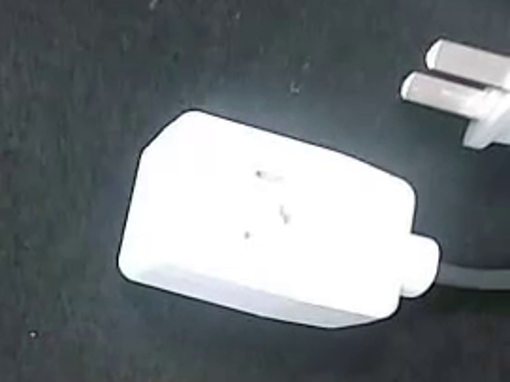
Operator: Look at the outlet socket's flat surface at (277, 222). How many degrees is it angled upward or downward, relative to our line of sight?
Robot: 13° upward
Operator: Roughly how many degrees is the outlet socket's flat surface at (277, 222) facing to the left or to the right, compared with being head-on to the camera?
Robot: 31° to the right
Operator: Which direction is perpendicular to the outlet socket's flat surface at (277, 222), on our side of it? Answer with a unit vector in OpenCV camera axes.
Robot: [0.48, -0.23, -0.84]
